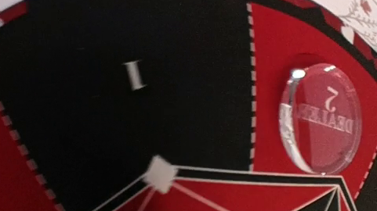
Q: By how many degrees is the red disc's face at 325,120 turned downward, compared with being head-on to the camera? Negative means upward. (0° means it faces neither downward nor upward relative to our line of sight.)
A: -3
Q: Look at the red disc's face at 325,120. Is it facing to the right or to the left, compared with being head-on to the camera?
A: to the right
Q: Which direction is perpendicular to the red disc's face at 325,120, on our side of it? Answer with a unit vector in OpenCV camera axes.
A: x=0.28, y=-0.09, z=-0.96
